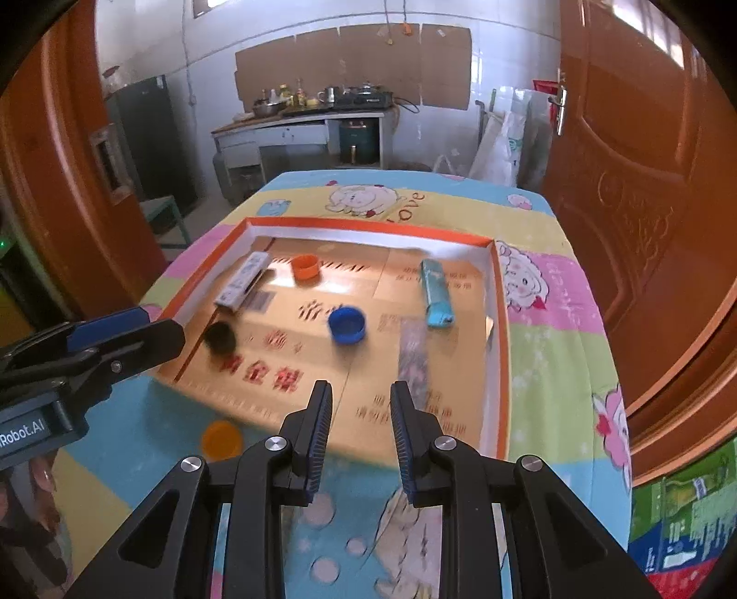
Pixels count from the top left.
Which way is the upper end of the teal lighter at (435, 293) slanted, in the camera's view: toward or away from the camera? away from the camera
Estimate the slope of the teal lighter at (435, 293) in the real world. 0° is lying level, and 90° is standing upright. 3 degrees
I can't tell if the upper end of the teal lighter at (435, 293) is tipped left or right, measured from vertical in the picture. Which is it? left
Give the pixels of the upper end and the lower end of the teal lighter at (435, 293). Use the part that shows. (427, 258) and (442, 328)
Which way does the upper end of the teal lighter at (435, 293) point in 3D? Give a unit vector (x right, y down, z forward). (0.03, -0.68, 0.74)
